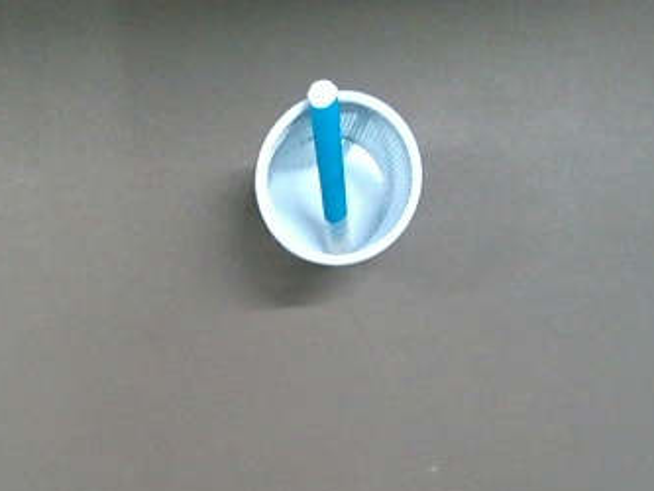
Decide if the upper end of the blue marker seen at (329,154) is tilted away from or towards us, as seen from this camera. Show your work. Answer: Ends: upper (321,80); lower (336,223)
Axis, lower to upper (right, down, forward): [-0.09, -0.60, -0.80]
Result: Towards us
